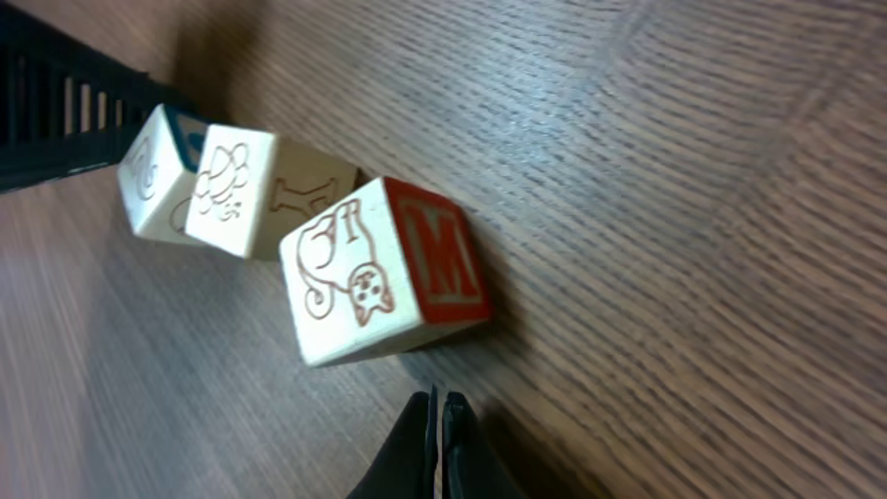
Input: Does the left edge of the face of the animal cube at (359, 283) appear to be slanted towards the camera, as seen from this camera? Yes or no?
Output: no
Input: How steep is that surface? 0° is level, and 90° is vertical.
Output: 3 degrees
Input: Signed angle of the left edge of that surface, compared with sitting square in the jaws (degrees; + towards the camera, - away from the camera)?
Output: -29
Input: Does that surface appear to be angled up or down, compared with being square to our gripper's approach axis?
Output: up
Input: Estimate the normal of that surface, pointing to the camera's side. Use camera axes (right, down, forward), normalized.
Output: x=-0.48, y=-0.11, z=-0.87
